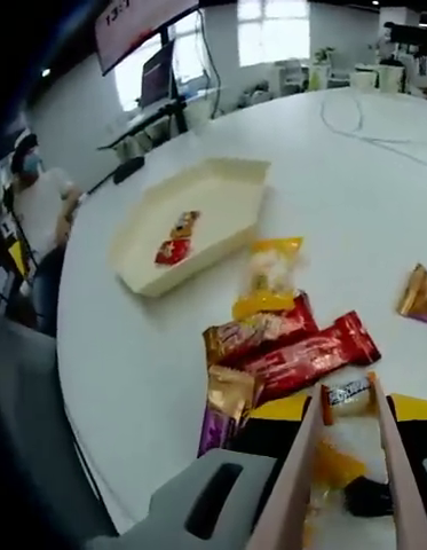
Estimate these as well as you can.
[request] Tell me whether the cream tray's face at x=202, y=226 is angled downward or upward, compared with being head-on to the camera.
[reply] up
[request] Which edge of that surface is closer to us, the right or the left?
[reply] right
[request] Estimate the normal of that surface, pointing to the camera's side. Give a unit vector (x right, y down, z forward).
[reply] [-0.40, -0.60, -0.69]
